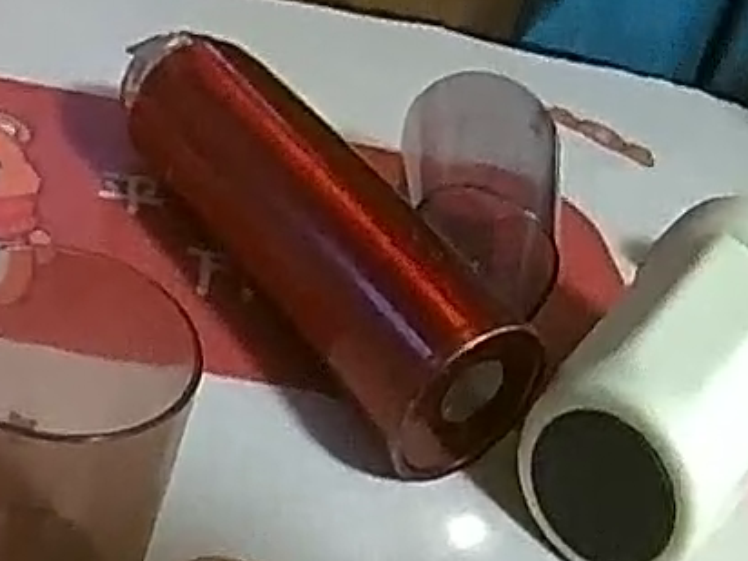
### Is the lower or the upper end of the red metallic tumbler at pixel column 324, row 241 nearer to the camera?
the lower end

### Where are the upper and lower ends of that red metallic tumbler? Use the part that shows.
column 146, row 44 and column 490, row 449

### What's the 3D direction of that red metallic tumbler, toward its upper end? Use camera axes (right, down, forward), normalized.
x=-0.55, y=-0.62, z=0.56

